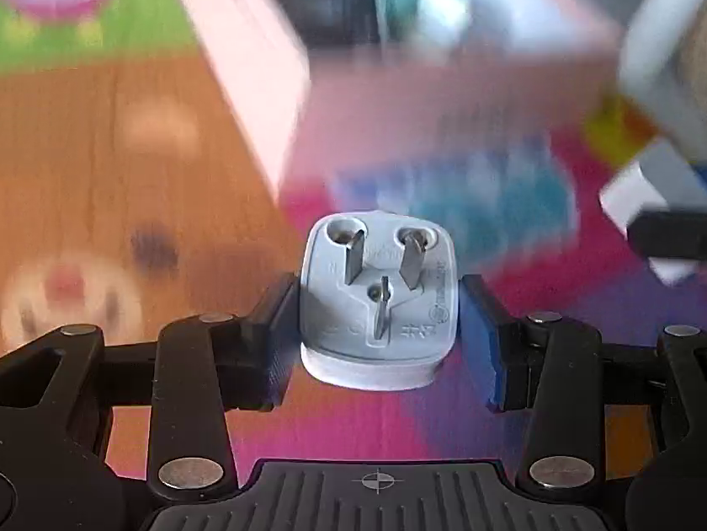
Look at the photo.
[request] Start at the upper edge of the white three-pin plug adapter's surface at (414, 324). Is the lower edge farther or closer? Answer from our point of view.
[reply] closer
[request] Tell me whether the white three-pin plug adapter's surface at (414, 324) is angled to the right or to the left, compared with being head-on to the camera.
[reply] to the right
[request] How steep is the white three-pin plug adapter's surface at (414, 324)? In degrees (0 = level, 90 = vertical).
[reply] 11°
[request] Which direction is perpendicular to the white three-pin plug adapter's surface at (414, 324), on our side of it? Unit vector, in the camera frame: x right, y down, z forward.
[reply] (0.13, -0.48, -0.87)
